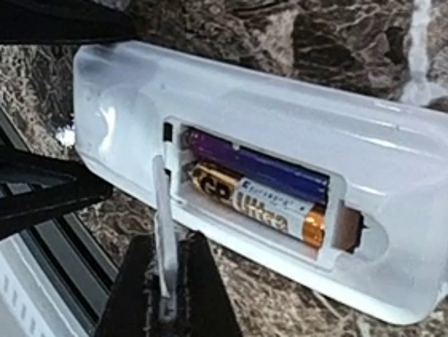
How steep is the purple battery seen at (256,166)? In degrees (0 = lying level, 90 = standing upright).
1°
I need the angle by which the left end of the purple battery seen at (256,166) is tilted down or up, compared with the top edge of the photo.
21° up
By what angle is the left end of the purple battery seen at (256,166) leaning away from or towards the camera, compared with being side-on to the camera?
33° away from the camera
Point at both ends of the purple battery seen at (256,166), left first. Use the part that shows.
(184,137) and (330,192)
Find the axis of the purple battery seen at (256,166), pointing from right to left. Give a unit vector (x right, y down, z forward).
[-0.75, -0.32, 0.58]
